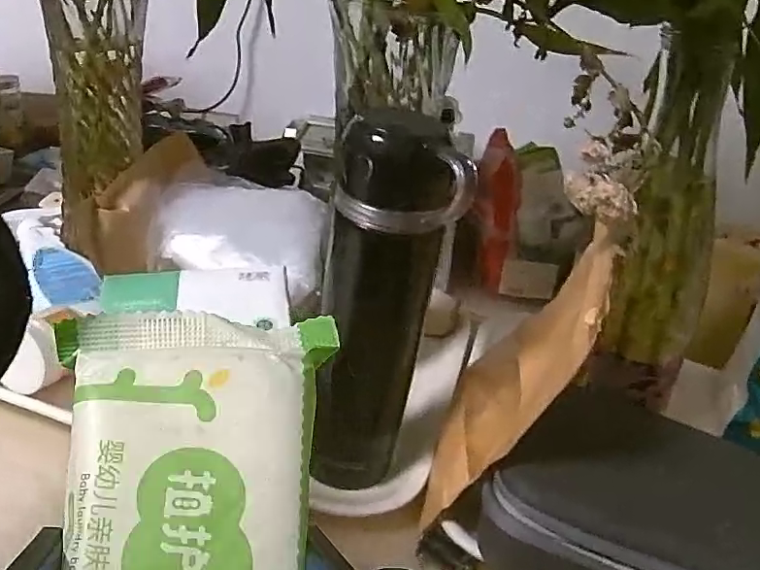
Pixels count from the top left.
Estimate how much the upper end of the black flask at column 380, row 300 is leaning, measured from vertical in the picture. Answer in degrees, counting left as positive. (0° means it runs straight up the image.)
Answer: -10
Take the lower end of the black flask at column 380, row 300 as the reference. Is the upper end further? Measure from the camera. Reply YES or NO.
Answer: NO
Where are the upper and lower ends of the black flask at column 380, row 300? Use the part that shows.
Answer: column 410, row 111 and column 341, row 487
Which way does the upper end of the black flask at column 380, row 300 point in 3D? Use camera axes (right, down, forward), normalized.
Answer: [0.16, -0.85, -0.50]
